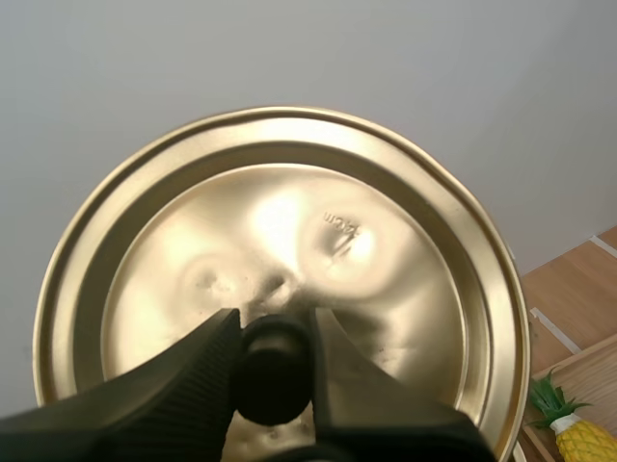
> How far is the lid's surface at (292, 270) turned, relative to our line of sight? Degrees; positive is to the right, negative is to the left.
-4
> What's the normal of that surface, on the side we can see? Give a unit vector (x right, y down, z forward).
(-0.03, 0.05, -1.00)
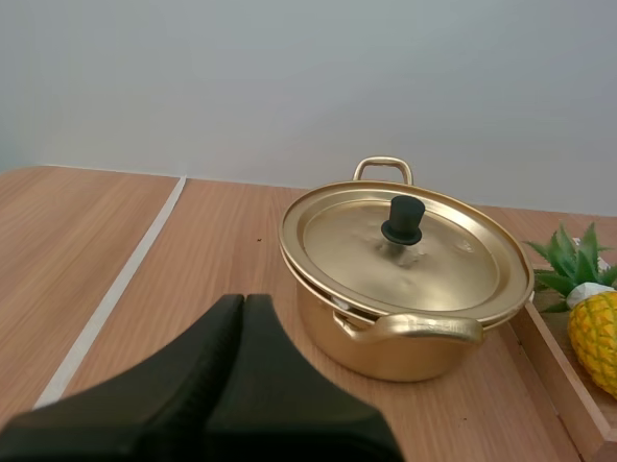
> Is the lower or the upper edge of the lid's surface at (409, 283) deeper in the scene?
upper
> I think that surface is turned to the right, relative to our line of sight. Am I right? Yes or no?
yes
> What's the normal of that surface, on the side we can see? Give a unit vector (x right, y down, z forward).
(0.10, -0.84, -0.53)
